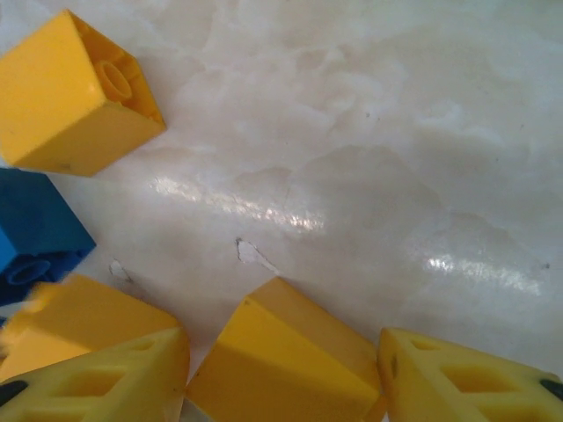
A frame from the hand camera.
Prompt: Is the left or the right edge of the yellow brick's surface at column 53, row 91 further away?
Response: Left.

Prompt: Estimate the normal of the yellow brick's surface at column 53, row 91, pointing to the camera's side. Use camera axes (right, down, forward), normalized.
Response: (-0.21, -0.03, -0.98)

